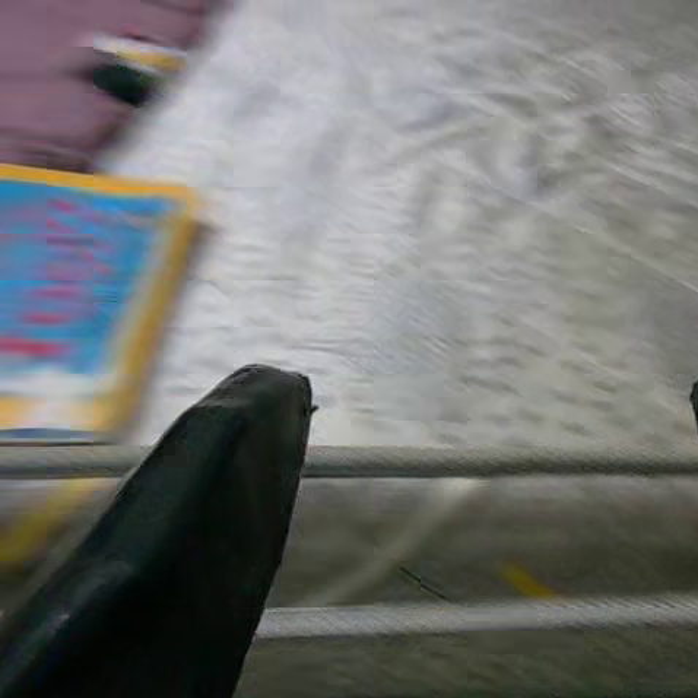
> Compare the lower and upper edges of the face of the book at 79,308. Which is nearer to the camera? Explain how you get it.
Normal (right, down, forward): x=0.11, y=-0.64, z=-0.76
Result: The lower edge
